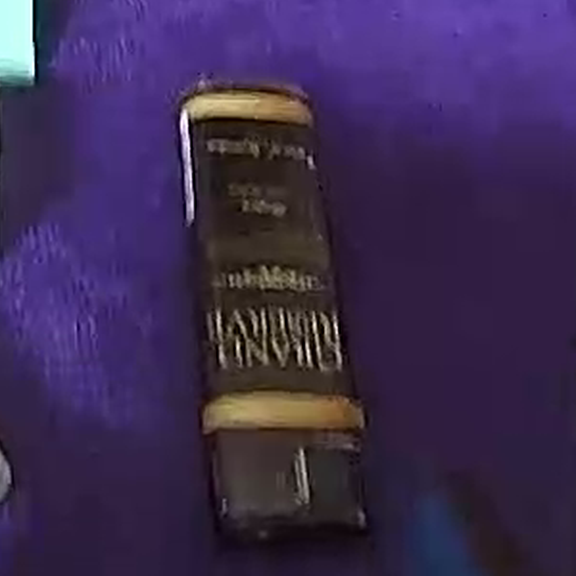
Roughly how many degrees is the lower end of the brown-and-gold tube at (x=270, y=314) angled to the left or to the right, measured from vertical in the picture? Right by 6 deg
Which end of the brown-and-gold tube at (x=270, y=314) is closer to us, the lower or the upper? Lower
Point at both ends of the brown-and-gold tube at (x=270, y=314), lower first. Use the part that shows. (x=292, y=544) and (x=247, y=83)
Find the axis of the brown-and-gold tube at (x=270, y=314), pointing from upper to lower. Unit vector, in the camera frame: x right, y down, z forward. [0.09, 0.86, -0.50]
